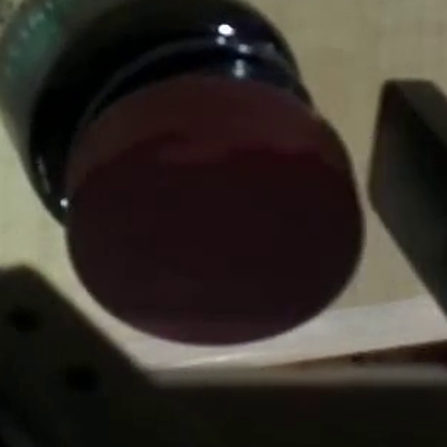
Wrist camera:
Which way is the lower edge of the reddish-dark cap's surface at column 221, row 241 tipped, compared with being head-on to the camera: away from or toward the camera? away from the camera
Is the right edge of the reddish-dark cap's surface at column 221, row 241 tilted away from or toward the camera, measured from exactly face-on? away from the camera
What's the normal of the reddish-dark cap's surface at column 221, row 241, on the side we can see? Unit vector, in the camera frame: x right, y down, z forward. x=0.17, y=0.49, z=-0.85
